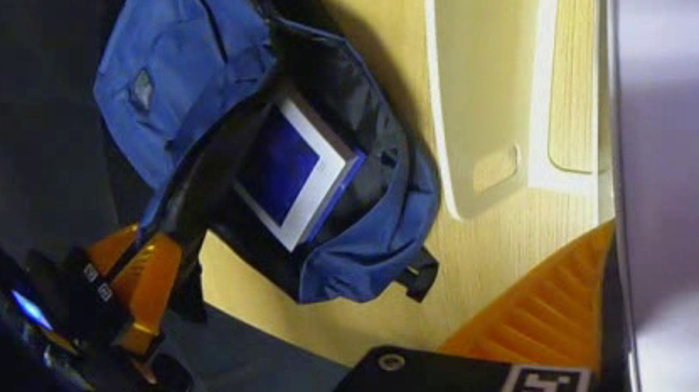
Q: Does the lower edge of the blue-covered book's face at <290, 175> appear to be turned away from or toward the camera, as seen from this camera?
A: away
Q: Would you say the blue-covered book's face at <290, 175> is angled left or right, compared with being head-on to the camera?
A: left
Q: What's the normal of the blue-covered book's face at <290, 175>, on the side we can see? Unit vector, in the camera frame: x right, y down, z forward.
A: (-0.61, 0.30, -0.73)
